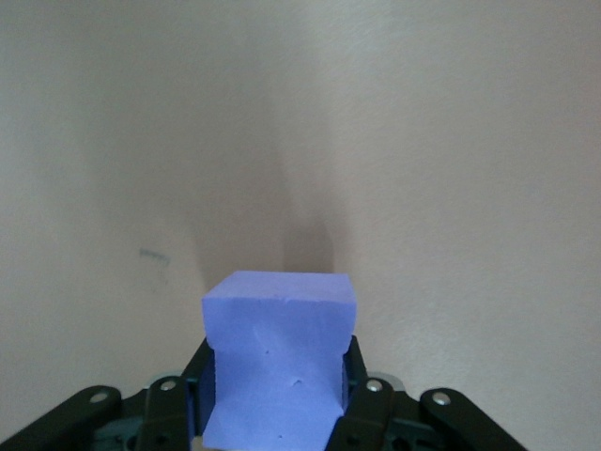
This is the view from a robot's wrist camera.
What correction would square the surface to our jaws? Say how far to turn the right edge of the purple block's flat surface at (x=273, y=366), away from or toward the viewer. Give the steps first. Normal (right, down, forward): [-0.05, 0.06, -1.00]
Line between the fingertips: [1.00, -0.02, -0.01]
Result: turn it away from the viewer by 2°
